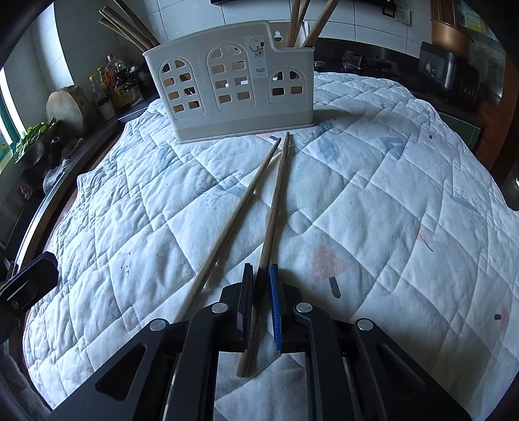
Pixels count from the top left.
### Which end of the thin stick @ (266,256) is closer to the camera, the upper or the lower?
lower

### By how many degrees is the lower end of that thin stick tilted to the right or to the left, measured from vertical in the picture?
left by 10 degrees

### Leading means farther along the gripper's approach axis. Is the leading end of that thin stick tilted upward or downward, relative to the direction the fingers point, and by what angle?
up by 41 degrees

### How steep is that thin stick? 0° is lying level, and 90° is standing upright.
0 degrees

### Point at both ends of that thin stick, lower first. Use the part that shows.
(242,377) and (287,132)

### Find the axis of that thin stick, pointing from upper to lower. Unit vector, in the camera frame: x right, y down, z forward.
x=-0.18, y=0.78, z=-0.59

